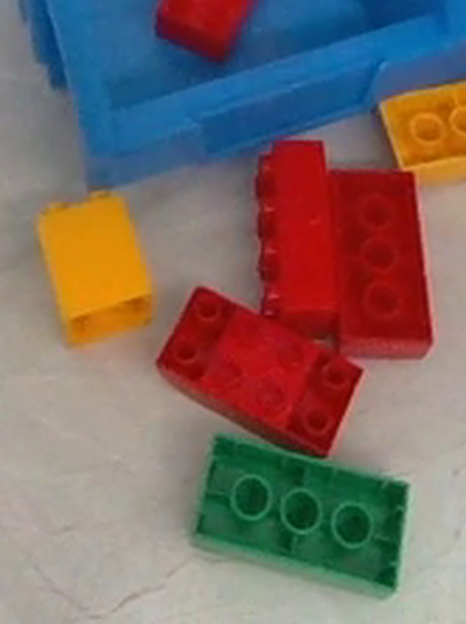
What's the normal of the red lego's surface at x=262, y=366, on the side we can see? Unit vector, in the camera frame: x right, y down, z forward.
[0.06, -0.23, -0.97]
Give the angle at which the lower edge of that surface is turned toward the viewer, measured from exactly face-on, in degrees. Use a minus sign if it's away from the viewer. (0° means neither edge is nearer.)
11
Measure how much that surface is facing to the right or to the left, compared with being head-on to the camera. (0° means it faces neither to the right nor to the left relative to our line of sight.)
Right by 5°.
